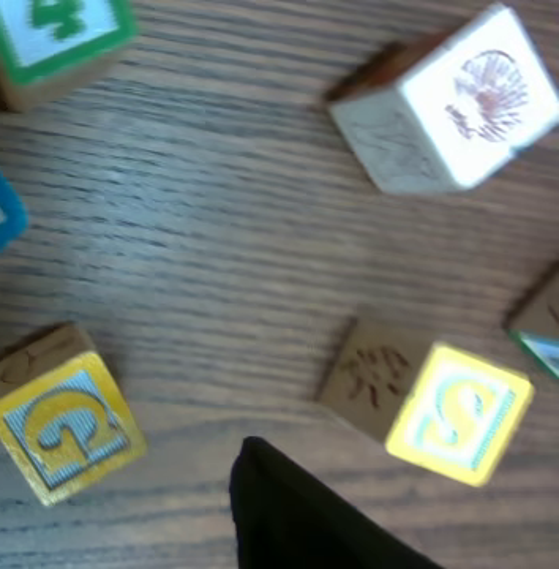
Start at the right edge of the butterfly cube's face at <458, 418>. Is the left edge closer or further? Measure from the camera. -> closer
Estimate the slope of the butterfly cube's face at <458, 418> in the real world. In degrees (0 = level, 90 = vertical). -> 1 degree
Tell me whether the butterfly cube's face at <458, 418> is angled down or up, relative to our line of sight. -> down
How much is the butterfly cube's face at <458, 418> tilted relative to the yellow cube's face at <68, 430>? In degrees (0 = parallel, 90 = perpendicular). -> 1 degree
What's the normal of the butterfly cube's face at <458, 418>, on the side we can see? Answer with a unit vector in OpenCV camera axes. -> x=0.46, y=0.15, z=-0.87
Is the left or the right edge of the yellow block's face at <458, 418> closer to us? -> left
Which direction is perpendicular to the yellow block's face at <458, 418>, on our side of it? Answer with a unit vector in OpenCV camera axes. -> x=0.47, y=0.15, z=-0.87
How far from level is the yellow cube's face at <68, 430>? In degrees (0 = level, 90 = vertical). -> 1 degree
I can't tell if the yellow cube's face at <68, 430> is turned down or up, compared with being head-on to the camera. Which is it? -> down
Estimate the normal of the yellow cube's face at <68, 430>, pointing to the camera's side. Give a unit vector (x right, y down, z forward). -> x=0.46, y=0.16, z=-0.87
